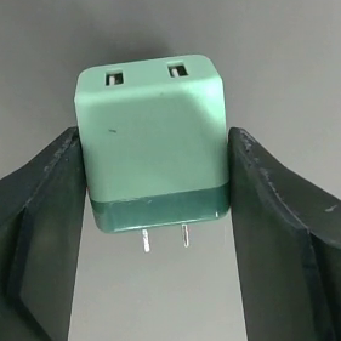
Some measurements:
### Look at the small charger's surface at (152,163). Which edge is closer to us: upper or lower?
Upper

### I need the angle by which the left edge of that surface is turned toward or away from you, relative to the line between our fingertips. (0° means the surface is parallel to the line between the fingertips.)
Toward by 3 degrees

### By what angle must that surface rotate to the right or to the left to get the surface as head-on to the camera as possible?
Turn it left by 2 degrees

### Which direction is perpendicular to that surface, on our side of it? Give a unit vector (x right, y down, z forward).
x=0.07, y=0.44, z=-0.90

